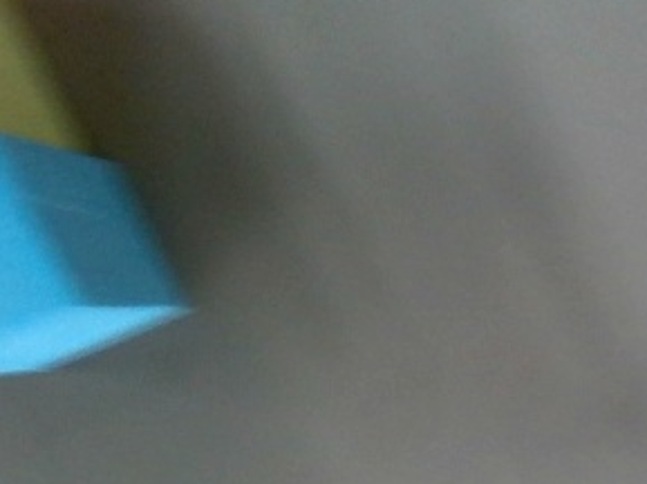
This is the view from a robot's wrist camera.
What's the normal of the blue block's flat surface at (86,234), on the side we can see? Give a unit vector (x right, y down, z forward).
(0.90, -0.34, -0.28)
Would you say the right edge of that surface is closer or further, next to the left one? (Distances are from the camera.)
Further.
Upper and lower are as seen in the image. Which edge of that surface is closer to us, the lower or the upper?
The lower edge.
